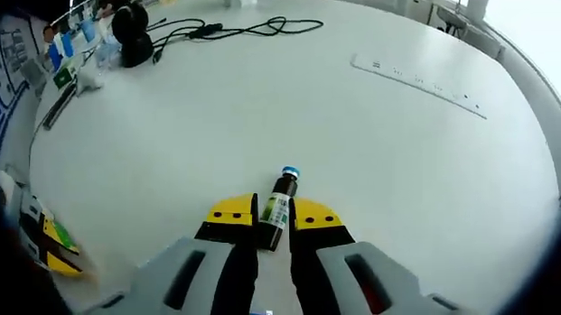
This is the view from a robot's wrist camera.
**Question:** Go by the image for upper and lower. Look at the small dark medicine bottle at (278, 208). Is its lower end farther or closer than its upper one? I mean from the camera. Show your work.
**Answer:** Ends: lower (263, 248); upper (291, 166)
Axis, upper to lower (right, down, forward): [-0.29, 0.81, -0.51]
Result: Closer.

